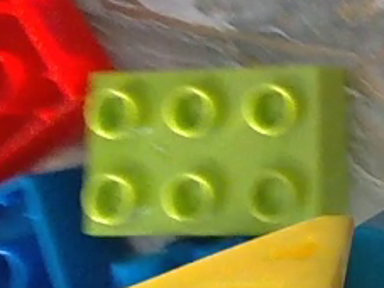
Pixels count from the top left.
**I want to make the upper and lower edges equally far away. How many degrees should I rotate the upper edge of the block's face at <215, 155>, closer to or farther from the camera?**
turn it farther from the camera by 3 degrees

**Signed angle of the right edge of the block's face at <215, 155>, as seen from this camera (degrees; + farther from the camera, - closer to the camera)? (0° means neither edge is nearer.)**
-25

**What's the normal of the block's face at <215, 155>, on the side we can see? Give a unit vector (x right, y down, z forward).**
[-0.45, 0.03, -0.89]

